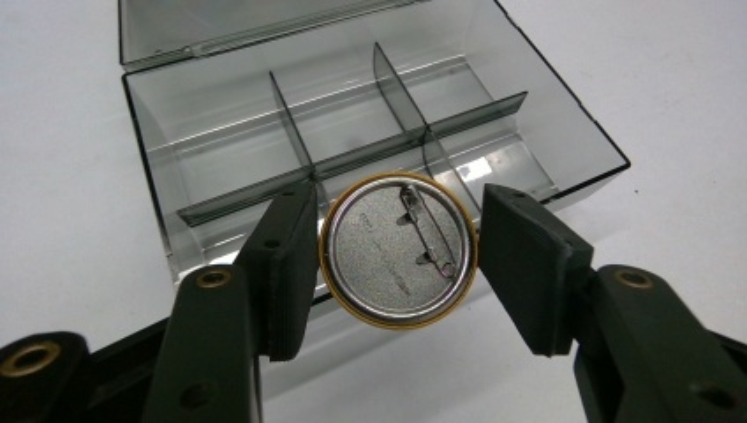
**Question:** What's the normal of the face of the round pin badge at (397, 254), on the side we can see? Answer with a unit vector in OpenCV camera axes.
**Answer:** (0.00, -0.20, -0.98)

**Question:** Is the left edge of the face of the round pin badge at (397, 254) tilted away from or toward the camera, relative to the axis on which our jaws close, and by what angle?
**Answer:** 0 deg

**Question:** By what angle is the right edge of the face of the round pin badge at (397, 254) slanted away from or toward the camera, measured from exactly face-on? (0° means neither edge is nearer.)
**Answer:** 4 deg away from the camera

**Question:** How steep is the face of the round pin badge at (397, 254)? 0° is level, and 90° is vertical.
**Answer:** 13 deg

